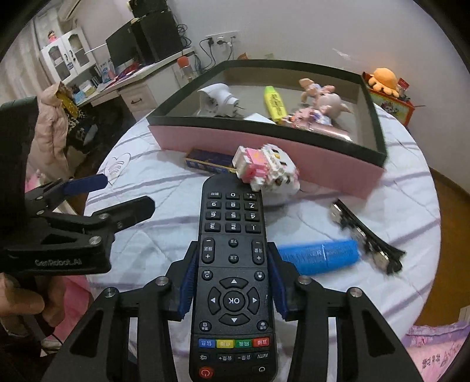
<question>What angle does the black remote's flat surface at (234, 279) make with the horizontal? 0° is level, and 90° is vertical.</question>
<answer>15 degrees</answer>
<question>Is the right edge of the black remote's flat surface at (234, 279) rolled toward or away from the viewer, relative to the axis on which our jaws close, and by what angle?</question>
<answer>3 degrees away from the viewer</answer>
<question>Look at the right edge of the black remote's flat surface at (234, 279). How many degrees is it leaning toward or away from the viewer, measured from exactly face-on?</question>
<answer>4 degrees away from the viewer</answer>
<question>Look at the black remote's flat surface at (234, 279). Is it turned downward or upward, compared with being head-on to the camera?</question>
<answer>Upward</answer>
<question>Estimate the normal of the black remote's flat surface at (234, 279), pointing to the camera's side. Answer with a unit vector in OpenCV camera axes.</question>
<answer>x=0.06, y=-0.66, z=-0.75</answer>
